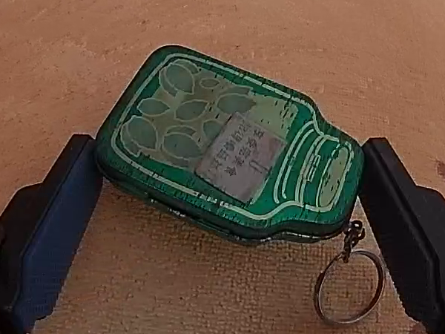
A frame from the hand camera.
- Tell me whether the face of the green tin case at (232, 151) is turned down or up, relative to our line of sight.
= Up
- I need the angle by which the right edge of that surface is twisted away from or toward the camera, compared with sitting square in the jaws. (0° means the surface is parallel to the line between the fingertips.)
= 2 deg away from the camera
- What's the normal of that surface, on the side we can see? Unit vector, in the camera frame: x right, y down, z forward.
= [0.04, -0.39, -0.92]
